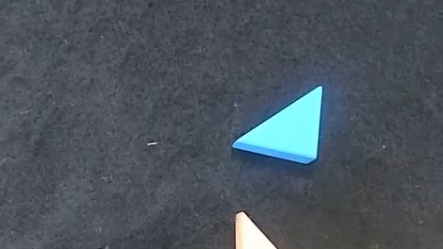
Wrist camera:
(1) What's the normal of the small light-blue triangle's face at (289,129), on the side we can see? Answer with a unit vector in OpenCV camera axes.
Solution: x=0.25, y=-0.32, z=-0.92
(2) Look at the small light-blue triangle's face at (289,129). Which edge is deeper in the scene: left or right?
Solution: Right.
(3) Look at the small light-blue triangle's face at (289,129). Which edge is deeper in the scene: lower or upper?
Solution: Upper.
